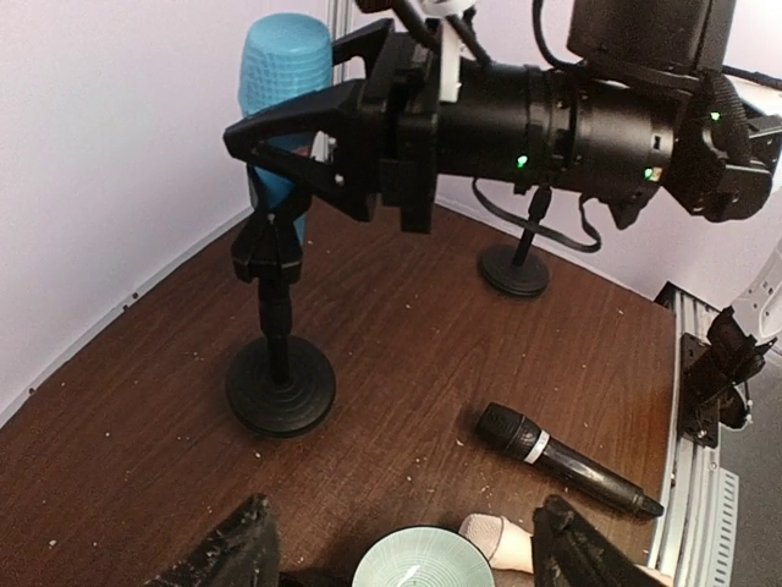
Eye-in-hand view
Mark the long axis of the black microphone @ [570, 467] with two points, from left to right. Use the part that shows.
[481, 416] and [661, 515]

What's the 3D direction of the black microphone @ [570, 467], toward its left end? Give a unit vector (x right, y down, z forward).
x=-0.84, y=-0.48, z=0.26

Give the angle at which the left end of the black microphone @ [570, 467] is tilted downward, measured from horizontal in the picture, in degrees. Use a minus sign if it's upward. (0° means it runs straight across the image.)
-29

